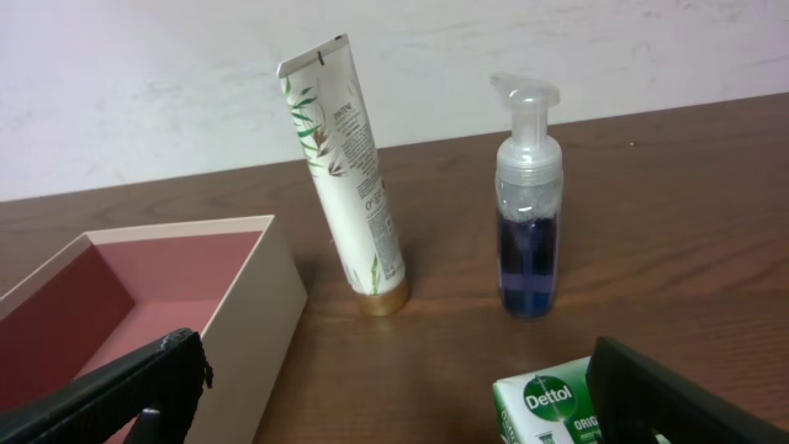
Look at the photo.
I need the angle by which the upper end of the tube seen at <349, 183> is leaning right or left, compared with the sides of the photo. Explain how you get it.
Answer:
Ends: upper <310, 42>; lower <386, 314>
Result: 16° left
